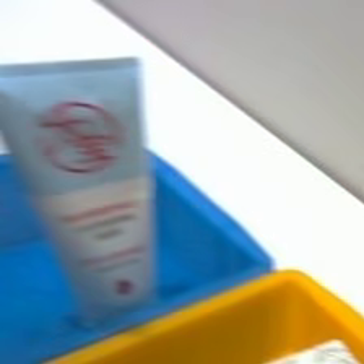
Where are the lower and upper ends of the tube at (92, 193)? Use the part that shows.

(119, 318) and (61, 50)

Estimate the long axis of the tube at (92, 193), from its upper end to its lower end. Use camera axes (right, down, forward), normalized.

(0.01, 0.81, 0.59)

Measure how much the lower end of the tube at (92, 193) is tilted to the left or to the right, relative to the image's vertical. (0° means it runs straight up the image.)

12 deg to the right

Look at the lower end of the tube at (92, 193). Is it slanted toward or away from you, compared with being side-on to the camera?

Away from me

